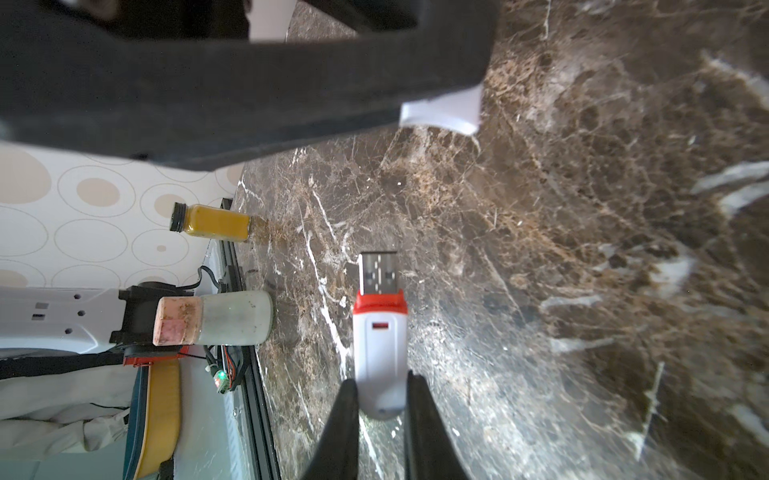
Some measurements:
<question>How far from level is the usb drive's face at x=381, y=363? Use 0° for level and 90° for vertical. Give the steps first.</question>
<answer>Normal (right, down, forward): (-0.11, 0.20, -0.97)
Up: (-0.72, -0.15, -0.68)
Result: 45 degrees</answer>
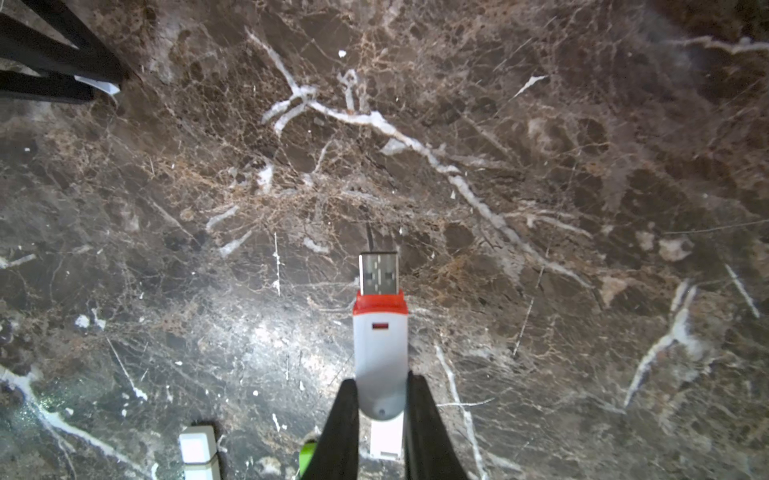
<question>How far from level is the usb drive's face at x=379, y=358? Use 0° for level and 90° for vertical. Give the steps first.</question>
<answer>Normal (right, down, forward): (0.01, 0.20, -0.98)
Up: (-0.07, 0.06, -1.00)
Result: 9 degrees</answer>
